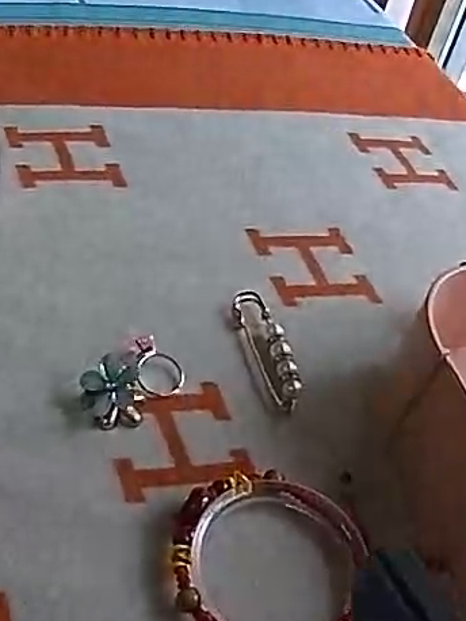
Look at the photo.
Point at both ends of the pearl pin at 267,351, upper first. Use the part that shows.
240,291 and 293,412
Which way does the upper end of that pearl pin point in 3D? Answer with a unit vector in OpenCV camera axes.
(-0.31, -0.71, 0.63)
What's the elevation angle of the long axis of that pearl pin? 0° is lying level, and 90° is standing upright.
3°
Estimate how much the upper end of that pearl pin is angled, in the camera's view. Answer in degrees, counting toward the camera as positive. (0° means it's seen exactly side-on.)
-36
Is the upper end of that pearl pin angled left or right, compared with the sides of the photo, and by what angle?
left by 23°
